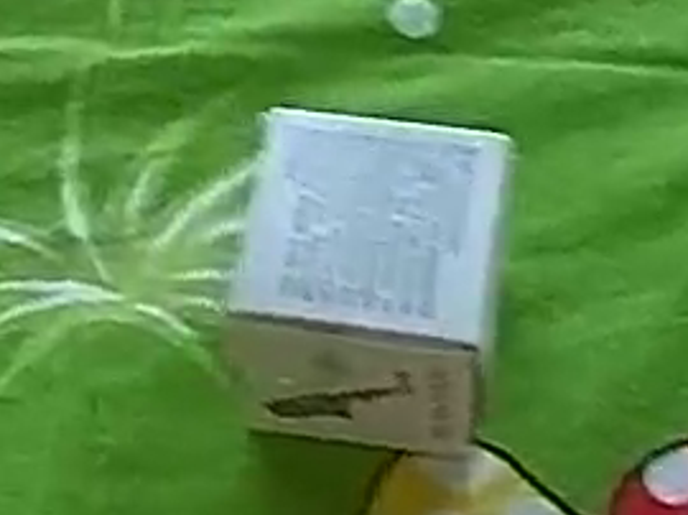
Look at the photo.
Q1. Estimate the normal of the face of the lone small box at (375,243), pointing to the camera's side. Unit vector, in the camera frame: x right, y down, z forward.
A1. (-0.02, -0.52, -0.85)

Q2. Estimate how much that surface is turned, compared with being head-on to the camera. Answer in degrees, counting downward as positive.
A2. -32

